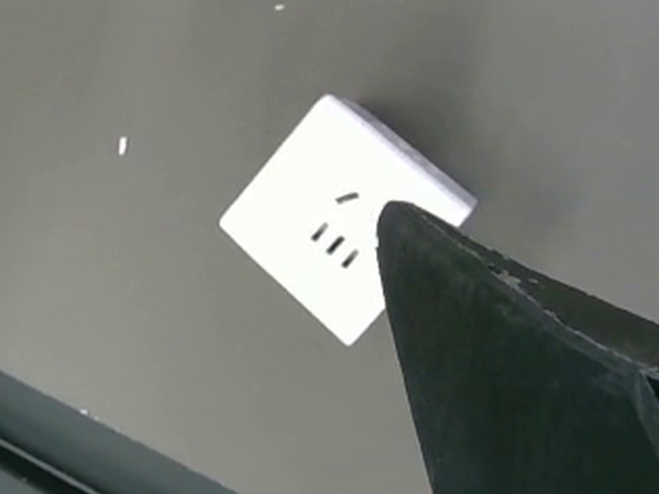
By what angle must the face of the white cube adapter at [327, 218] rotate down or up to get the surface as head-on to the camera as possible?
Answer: turn it 3 degrees up
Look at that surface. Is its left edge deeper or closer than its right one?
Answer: deeper
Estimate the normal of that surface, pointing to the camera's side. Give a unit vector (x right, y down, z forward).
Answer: [-0.17, 0.09, -0.98]
